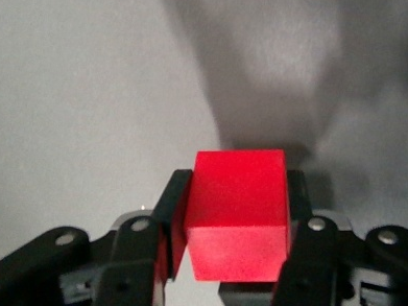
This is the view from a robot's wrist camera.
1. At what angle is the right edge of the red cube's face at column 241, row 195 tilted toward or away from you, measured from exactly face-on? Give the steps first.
Normal (right, down, forward): [-0.11, -0.66, -0.74]
Result: 4° toward
